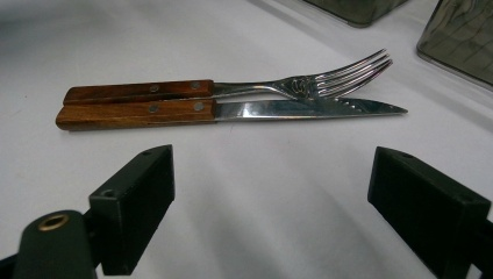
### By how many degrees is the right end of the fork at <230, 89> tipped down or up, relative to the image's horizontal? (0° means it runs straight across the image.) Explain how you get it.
Ends: right <390, 82>; left <62, 96>
Result: Up by 2 deg.

